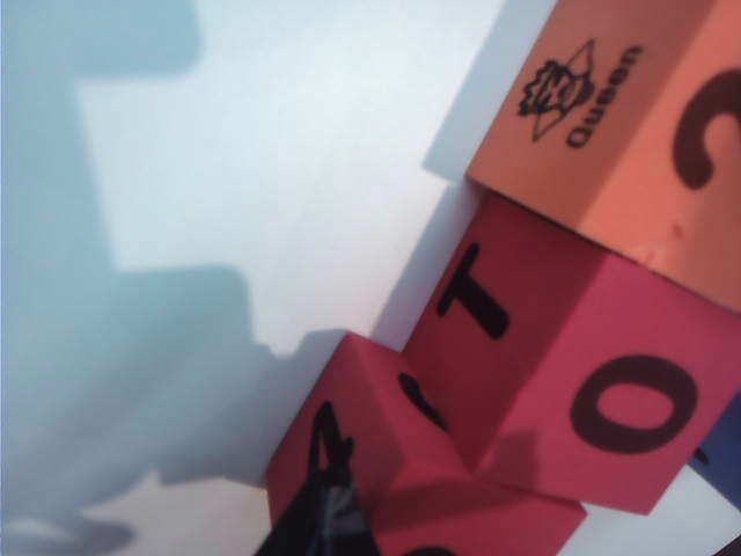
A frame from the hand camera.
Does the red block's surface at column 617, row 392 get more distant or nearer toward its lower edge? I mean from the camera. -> more distant
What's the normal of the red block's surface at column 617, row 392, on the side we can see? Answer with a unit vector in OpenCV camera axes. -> (0.05, 0.41, -0.91)
